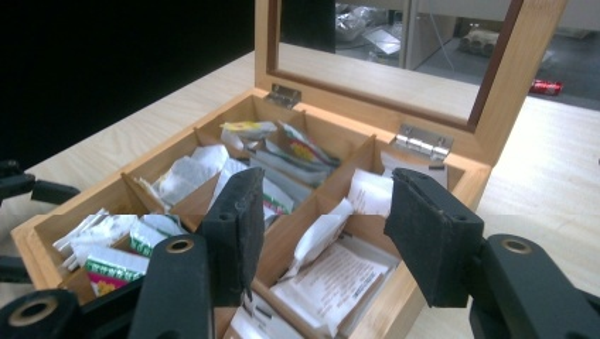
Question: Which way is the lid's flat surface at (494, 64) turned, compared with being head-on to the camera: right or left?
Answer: Left

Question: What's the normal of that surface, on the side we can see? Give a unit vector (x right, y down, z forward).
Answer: (-0.66, 0.30, -0.69)

